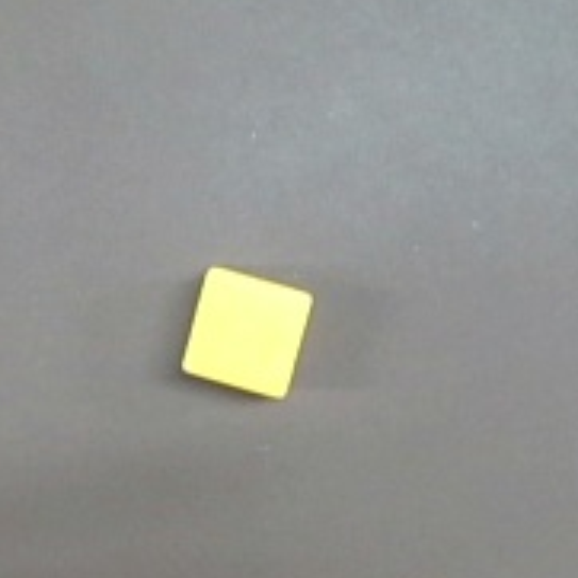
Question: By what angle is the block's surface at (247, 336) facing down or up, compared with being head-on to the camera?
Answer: 2° up

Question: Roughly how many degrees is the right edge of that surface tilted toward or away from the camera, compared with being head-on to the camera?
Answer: 5° toward the camera

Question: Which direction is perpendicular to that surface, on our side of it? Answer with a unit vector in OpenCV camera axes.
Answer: [-0.05, -0.08, -1.00]

